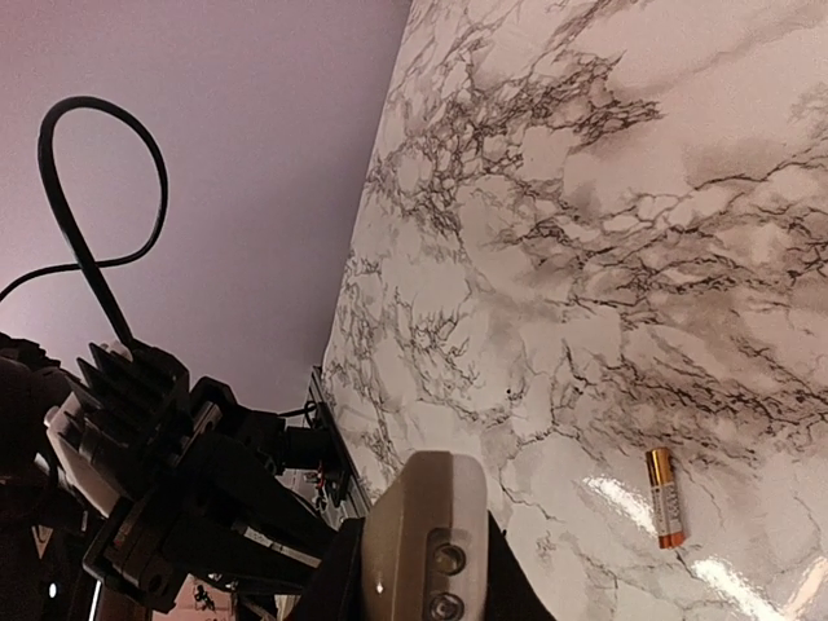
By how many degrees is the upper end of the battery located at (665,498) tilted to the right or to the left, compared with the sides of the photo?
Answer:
9 deg left
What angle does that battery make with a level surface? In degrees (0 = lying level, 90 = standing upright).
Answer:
1 deg
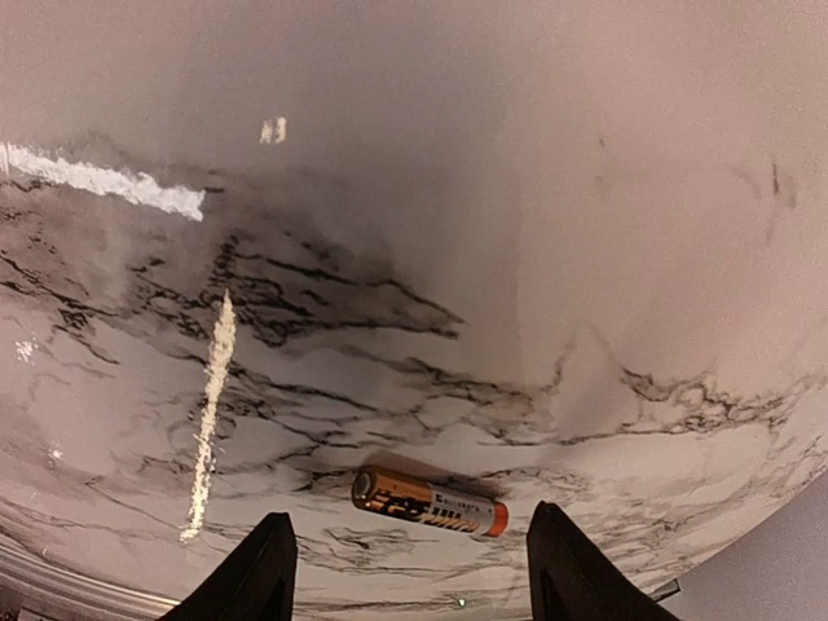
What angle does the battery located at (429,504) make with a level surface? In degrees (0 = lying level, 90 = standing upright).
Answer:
1 deg
